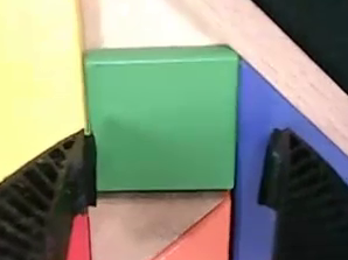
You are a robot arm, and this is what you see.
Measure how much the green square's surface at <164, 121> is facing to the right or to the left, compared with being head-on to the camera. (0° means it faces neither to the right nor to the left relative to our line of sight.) Right by 3°.
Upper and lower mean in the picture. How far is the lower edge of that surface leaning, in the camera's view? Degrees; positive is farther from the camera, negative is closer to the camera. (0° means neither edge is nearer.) 24
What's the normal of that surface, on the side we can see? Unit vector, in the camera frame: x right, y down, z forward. [0.06, 0.42, -0.91]
